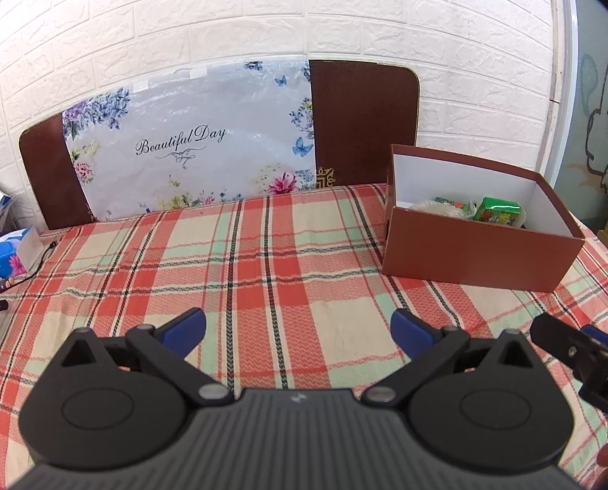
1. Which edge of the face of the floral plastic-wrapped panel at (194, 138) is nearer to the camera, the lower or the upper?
Upper.
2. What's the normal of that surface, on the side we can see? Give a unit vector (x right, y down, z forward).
[0.16, 0.57, -0.80]
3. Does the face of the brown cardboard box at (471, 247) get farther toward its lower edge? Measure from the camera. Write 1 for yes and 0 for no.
1
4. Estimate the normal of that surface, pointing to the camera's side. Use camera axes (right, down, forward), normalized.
[-0.25, 0.69, -0.68]
